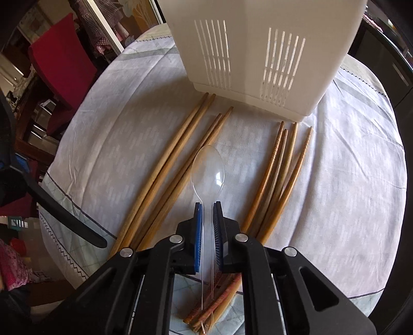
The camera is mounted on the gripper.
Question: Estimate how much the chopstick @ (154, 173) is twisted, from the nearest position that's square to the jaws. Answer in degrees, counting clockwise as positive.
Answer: 32

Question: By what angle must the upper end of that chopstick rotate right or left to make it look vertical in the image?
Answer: Turn it left by 30 degrees

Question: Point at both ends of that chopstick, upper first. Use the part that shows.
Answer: (208, 93) and (111, 258)

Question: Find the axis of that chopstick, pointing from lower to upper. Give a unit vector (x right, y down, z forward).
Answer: x=0.49, y=-0.85, z=0.18

